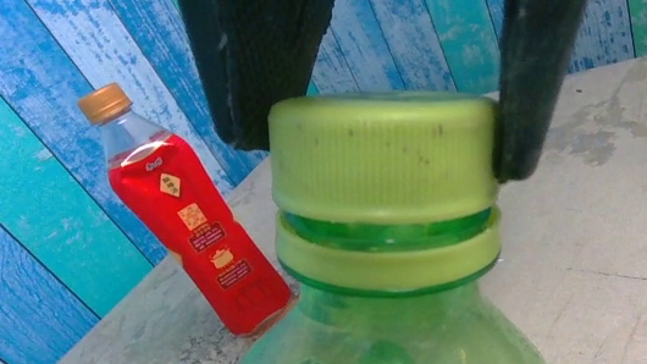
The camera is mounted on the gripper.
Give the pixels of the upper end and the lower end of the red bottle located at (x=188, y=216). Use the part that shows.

(x=96, y=90) and (x=267, y=324)

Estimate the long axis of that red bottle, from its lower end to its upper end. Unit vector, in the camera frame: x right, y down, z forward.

[-0.46, -0.84, -0.30]

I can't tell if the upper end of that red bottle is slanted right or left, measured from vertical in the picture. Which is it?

left

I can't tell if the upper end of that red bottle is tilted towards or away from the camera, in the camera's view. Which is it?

towards

